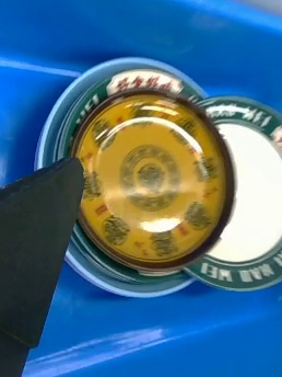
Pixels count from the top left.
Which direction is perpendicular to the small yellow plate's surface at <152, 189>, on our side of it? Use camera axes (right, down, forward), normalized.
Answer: [0.42, -0.10, -0.90]
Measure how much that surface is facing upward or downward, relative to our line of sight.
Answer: upward by 6 deg
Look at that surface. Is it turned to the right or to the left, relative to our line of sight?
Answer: to the right
